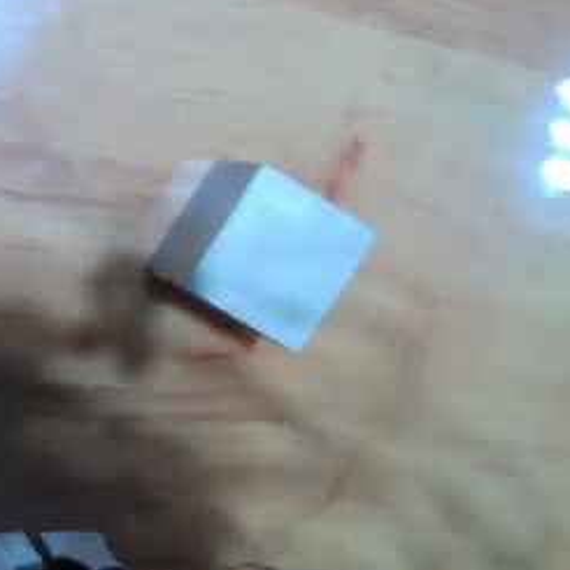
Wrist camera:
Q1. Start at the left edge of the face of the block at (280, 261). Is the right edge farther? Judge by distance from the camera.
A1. yes

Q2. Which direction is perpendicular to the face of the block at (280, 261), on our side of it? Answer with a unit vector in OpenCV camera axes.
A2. (0.36, 0.15, -0.92)

